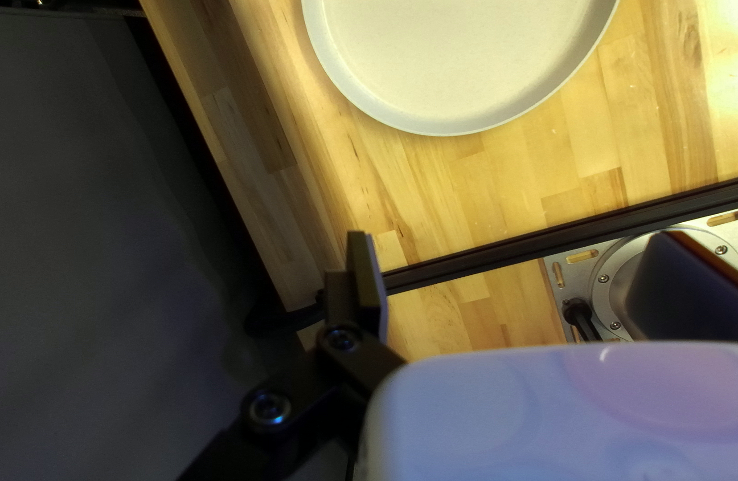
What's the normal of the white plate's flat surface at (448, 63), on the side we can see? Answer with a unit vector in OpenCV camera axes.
(-0.10, 0.39, -0.92)
